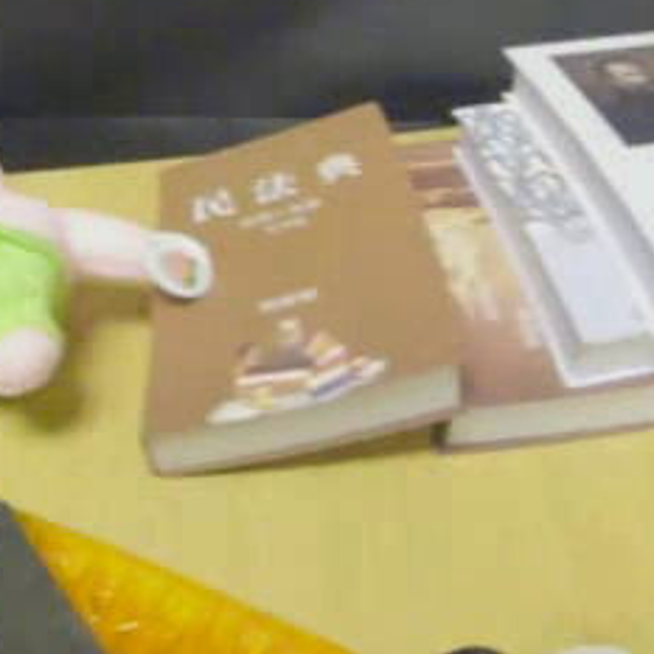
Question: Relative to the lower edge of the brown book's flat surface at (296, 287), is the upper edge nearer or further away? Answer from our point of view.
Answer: further away

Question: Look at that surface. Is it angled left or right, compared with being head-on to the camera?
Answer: left

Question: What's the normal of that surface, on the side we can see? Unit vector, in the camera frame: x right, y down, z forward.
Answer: (-0.19, -0.71, -0.68)

